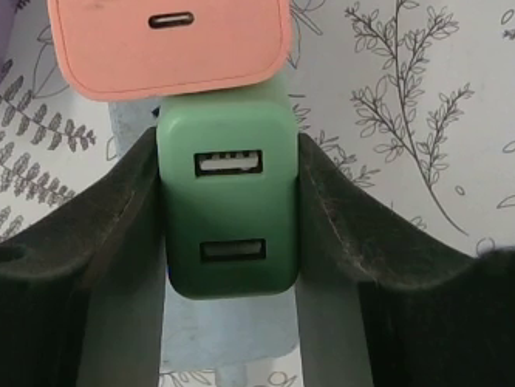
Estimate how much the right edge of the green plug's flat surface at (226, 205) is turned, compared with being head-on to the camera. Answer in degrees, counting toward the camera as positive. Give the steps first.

Normal (right, down, forward): (0.06, 0.45, -0.89)
Result: -1

